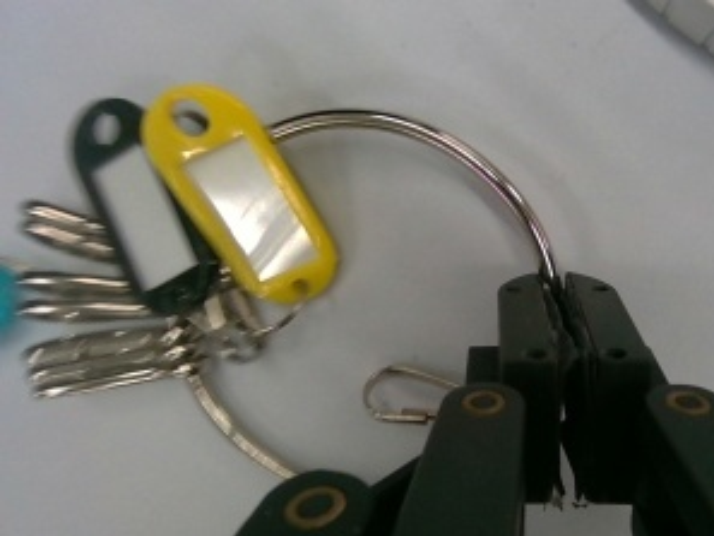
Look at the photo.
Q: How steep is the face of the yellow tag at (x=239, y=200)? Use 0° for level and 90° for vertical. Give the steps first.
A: Normal (right, down, forward): [-0.05, 0.19, -0.98]
Up: [-0.36, 0.10, -0.93]
Result: 19°
